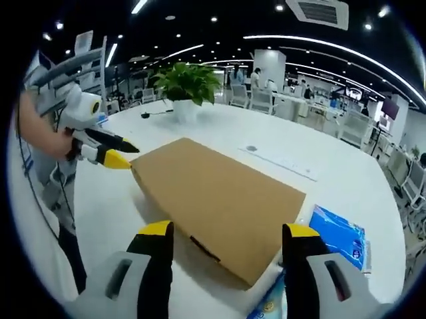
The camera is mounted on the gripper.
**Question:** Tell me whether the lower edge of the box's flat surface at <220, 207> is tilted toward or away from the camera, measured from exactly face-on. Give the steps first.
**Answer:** Normal (right, down, forward): (-0.01, -0.85, -0.53)
Result: toward the camera

